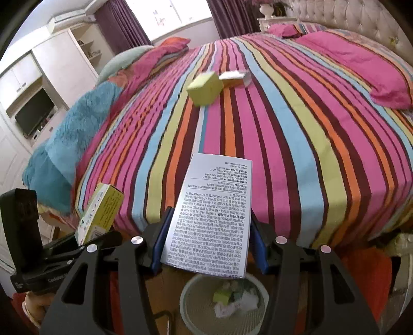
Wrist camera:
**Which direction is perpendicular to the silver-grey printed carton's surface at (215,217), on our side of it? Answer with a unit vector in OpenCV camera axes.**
x=-0.02, y=-0.65, z=-0.76

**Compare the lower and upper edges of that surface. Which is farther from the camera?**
Upper

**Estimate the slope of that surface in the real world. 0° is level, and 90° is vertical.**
19 degrees

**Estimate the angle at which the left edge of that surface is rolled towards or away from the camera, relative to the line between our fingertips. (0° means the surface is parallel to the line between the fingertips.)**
0 degrees

